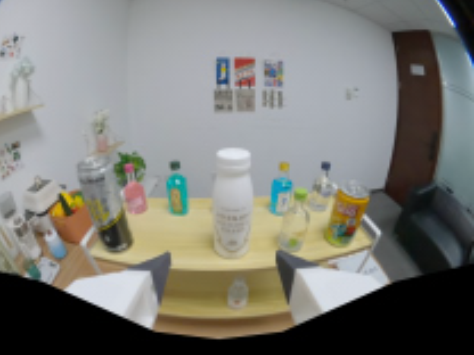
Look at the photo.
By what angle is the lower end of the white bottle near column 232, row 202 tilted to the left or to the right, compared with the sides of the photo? 2° to the left
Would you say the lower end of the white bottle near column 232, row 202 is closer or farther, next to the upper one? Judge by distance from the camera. Farther
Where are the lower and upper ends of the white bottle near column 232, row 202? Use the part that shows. column 230, row 256 and column 234, row 149
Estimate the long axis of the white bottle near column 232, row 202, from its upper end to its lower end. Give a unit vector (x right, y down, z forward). [-0.03, 0.95, 0.32]
